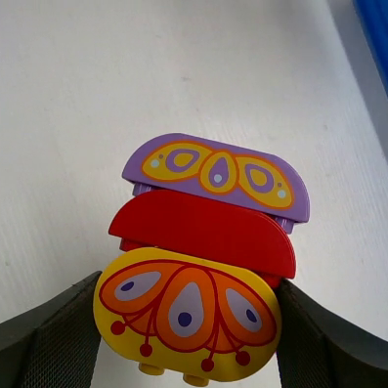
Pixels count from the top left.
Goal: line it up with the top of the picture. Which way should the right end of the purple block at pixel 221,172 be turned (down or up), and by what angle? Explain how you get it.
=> Ends: right 314,197; left 128,148
Result: turn it 15 deg up
